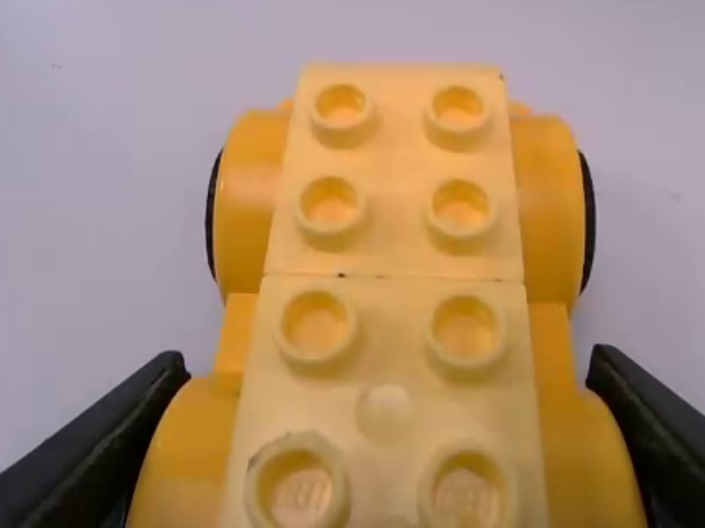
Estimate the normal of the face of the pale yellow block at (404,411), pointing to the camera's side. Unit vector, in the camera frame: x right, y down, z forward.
(-0.04, -0.39, -0.92)
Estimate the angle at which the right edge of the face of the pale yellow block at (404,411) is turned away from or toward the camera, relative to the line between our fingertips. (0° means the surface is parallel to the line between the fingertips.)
1 degree away
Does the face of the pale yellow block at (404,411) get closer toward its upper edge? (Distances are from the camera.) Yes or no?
no
